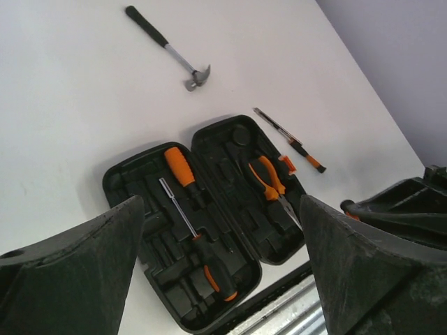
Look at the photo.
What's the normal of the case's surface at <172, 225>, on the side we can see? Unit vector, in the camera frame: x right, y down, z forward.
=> (0.35, -0.38, -0.85)
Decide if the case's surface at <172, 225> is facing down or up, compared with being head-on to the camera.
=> up
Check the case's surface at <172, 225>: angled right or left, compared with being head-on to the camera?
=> right
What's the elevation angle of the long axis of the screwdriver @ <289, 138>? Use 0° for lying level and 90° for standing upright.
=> 1 degree
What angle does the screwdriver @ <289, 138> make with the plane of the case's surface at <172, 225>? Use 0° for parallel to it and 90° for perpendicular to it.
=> 0 degrees
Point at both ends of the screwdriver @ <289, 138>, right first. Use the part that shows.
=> <324, 171> and <254, 106>
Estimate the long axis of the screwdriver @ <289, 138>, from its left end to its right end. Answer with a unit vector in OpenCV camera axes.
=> (0.73, 0.69, -0.02)
